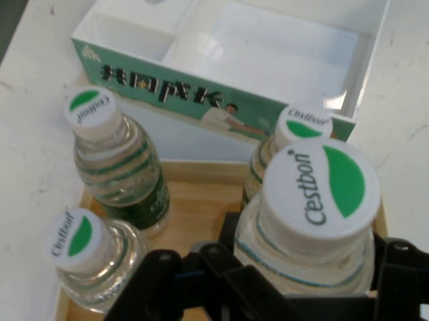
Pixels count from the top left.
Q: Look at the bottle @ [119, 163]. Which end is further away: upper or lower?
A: the lower end
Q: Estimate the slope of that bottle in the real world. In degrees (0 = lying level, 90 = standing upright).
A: 80°
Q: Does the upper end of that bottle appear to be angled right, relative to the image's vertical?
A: no
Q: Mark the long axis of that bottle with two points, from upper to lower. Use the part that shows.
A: [78, 90] and [157, 233]
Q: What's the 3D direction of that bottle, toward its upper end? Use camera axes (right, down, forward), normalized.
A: [-0.12, -0.57, -0.81]
